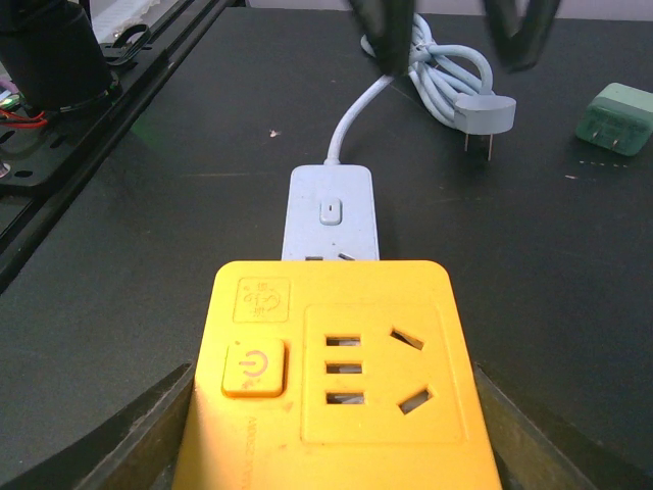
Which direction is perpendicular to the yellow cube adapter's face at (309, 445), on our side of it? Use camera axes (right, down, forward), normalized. x=0.01, y=-0.64, z=-0.77
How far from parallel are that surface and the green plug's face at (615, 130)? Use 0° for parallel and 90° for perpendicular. 88°.
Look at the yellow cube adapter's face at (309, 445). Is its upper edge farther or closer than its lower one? Farther.
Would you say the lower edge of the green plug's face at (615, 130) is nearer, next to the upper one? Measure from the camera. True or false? False.
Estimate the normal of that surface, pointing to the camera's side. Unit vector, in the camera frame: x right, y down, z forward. x=-0.67, y=0.59, z=-0.46
